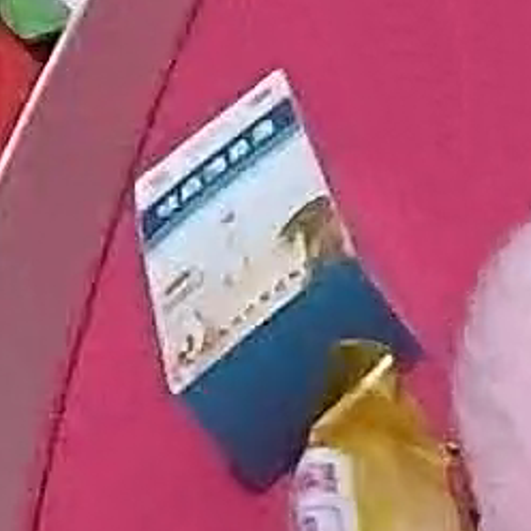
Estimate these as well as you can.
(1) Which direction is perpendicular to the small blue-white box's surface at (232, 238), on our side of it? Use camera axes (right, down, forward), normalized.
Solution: [-0.58, -0.64, -0.50]
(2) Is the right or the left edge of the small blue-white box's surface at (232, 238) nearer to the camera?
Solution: right
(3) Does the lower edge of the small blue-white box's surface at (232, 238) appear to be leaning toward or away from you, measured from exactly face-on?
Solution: toward
